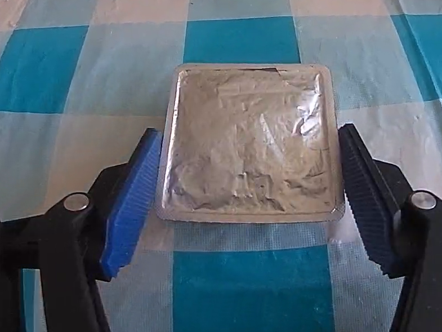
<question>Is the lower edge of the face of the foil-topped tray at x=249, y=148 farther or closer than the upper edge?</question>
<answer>closer</answer>
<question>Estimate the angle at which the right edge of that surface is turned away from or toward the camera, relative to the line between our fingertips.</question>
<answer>1° toward</answer>
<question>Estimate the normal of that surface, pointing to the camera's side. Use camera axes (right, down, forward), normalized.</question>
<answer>x=-0.08, y=-0.30, z=-0.95</answer>
